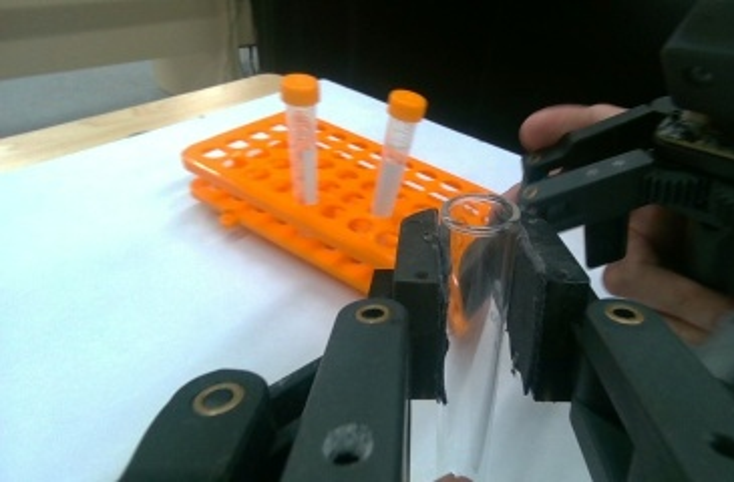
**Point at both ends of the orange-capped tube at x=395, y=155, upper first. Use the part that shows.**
x=410, y=91 and x=380, y=216

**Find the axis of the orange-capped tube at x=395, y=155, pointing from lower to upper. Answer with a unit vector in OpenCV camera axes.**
[0.17, -0.76, -0.63]

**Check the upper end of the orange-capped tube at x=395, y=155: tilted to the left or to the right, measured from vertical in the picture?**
To the right

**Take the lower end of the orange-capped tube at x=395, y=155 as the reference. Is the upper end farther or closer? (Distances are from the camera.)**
Closer

